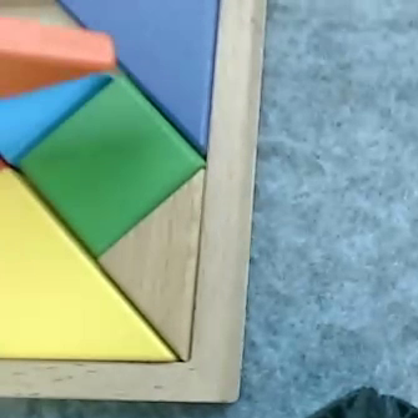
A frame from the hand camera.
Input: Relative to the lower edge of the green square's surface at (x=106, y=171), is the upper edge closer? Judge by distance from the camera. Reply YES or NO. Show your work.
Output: Normal (right, down, forward): (-0.36, -0.30, -0.88)
Result: NO
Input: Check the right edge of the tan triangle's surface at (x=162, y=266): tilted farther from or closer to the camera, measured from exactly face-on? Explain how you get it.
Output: Normal (right, down, forward): (-0.34, -0.29, -0.89)
Result: Closer.
